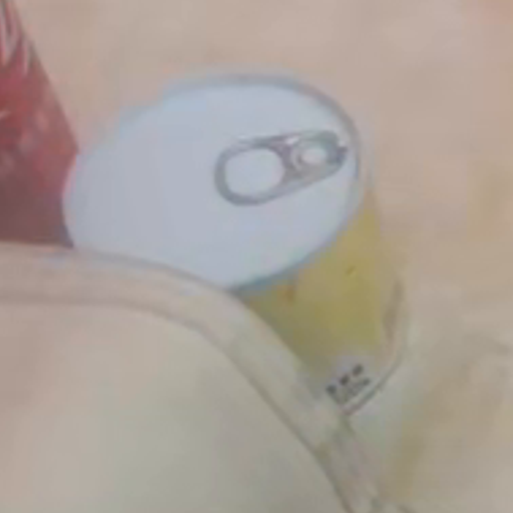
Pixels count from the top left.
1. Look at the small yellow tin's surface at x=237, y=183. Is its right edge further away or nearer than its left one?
Nearer.
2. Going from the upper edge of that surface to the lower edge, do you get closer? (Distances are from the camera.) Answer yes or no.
Yes.
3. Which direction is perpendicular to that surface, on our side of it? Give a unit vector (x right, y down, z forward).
(-0.19, -0.68, -0.71)
